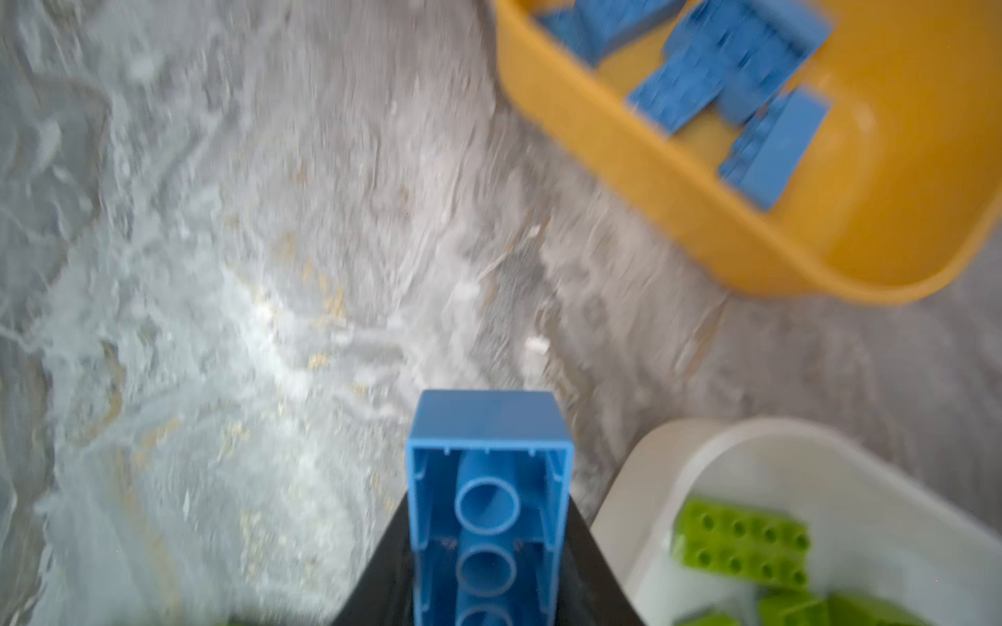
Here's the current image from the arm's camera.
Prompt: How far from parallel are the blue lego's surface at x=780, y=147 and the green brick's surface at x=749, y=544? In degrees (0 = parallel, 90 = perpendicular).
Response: 4°

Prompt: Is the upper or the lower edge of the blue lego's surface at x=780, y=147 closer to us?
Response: Lower

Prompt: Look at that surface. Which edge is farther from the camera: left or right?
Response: Right

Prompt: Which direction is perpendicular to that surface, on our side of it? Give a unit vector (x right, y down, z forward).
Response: [0.08, -0.11, -0.99]

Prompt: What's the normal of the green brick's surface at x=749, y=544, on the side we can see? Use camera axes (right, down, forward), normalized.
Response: [0.09, -0.18, -0.98]

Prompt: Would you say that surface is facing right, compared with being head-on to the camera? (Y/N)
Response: Y

